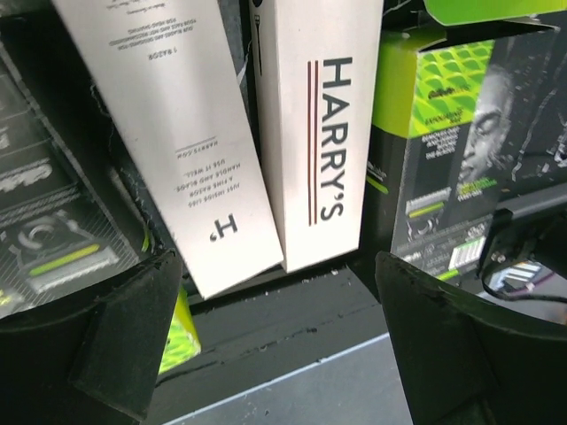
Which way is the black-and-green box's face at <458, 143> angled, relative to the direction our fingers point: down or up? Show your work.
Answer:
Normal (right, down, forward): x=0.39, y=0.49, z=-0.78
Fingers: x=0.01, y=-0.76, z=0.66
Result: up
